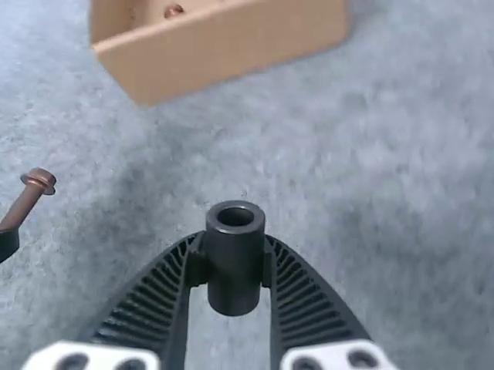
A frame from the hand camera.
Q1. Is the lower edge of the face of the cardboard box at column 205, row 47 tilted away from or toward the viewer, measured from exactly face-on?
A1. Away.

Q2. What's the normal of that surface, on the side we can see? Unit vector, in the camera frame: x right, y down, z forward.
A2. [0.15, 0.88, -0.45]

